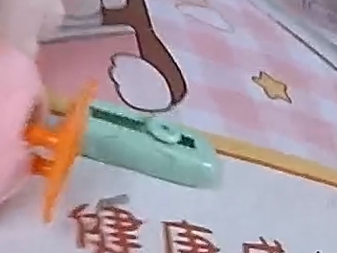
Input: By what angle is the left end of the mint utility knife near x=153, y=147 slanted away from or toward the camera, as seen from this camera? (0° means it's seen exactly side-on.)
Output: 18° toward
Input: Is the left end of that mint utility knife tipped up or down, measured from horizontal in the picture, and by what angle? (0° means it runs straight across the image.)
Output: 19° up
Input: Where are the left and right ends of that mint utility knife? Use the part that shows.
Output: x=85, y=125 and x=221, y=171
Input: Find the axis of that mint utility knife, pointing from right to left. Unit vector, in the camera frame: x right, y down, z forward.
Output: x=-0.90, y=-0.30, z=-0.32
